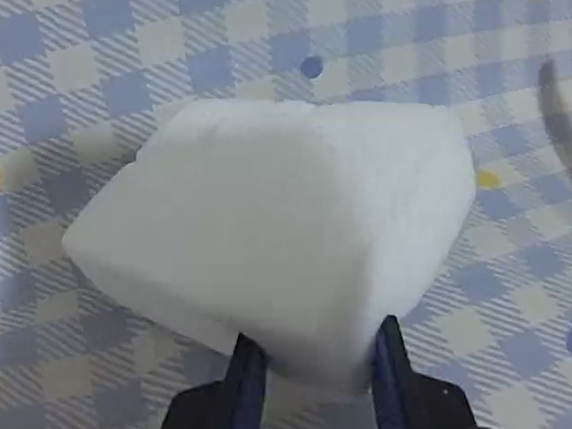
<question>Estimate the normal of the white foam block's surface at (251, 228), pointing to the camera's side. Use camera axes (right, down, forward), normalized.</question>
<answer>(-0.36, -0.63, -0.69)</answer>
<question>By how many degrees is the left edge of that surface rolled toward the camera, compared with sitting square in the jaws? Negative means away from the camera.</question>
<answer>-20</answer>
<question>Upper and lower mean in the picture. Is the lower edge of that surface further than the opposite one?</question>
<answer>no</answer>
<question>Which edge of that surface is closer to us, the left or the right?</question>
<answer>right</answer>
